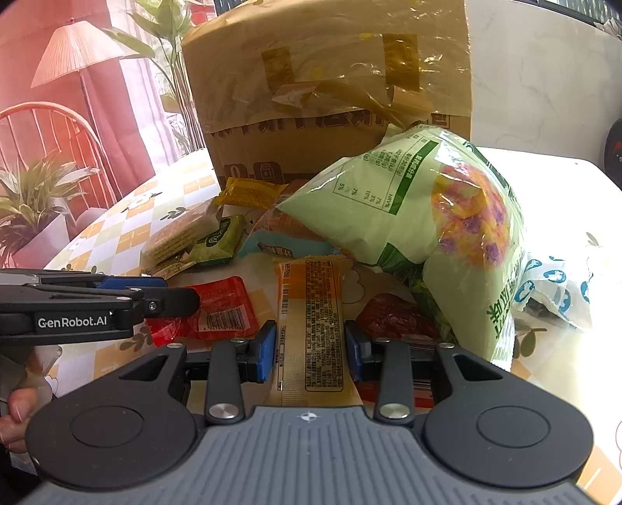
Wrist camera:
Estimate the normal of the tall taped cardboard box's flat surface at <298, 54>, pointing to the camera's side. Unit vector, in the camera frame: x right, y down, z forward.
(-0.35, 0.63, -0.70)
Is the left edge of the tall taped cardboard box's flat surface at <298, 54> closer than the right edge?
no
